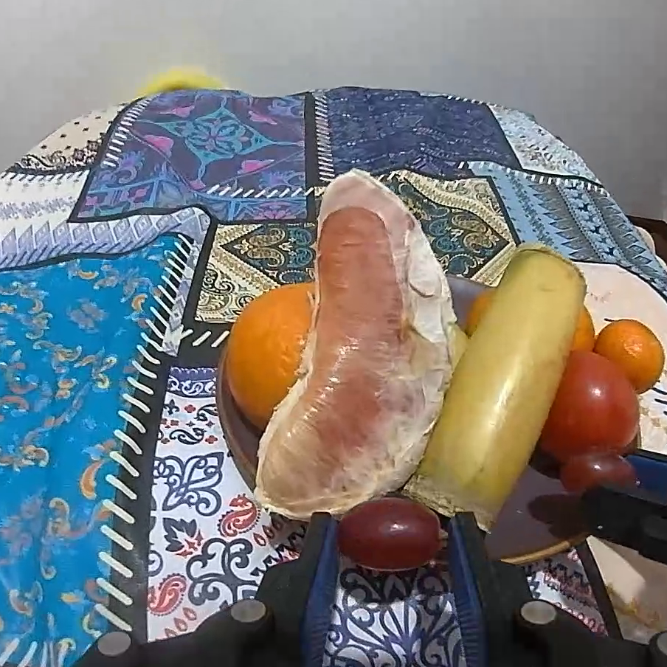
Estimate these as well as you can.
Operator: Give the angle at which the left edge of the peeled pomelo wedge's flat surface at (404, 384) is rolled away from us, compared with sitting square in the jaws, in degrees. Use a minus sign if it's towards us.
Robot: -13
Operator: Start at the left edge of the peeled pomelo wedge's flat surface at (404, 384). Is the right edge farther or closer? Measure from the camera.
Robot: farther
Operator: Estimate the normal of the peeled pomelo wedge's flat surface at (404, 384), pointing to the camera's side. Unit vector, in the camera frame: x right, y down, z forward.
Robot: [0.10, -0.05, -0.99]
